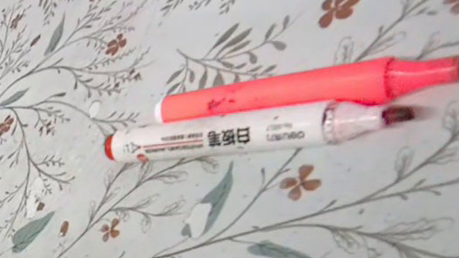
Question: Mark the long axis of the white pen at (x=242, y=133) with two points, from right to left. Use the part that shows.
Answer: (x=413, y=115) and (x=104, y=147)

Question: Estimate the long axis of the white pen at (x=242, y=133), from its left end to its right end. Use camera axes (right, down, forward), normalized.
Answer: x=0.85, y=-0.04, z=-0.52

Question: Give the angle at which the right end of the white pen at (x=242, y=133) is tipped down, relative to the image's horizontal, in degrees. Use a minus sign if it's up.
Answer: -6

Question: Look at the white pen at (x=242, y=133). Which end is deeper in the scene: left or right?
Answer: left

